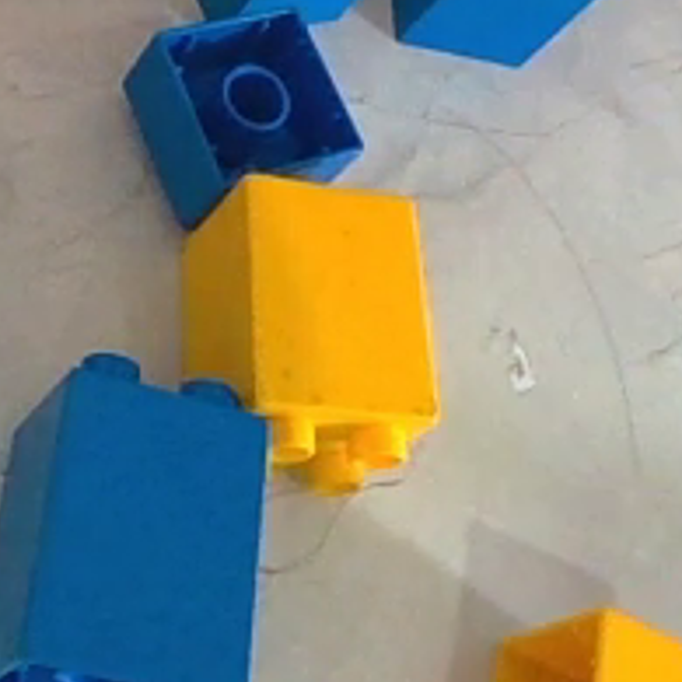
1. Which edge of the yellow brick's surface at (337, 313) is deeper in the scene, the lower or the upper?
upper
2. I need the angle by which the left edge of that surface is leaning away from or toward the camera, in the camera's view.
toward by 27 degrees
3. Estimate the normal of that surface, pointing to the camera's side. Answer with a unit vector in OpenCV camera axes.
[0.44, -0.33, -0.84]
